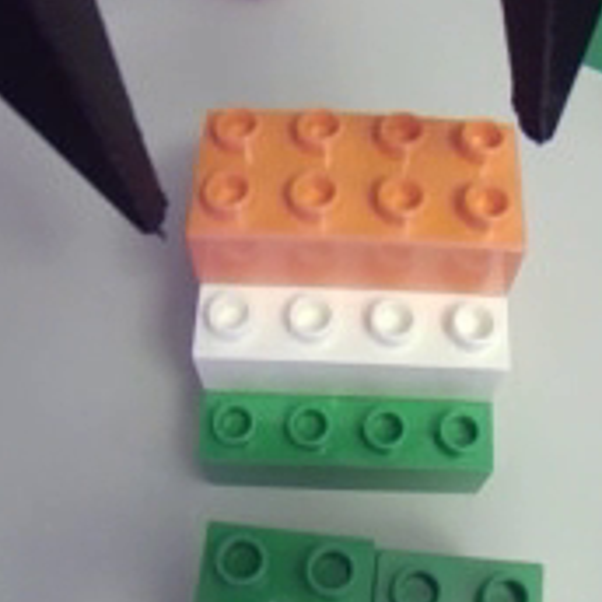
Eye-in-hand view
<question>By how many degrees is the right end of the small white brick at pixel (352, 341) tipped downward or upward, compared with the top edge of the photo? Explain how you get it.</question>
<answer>Ends: right (510, 350); left (195, 336)
Result: 3 deg downward</answer>
